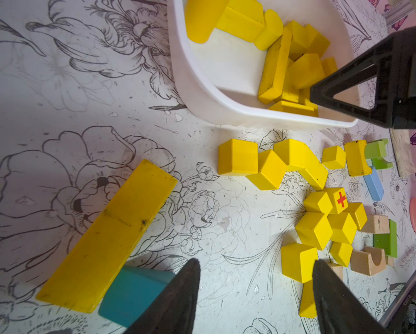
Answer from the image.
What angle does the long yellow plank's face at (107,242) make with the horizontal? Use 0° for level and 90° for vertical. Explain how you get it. Normal (right, down, forward): (0.32, -0.15, -0.93)
Up: (0.36, -0.14, -0.92)
Result: 3°
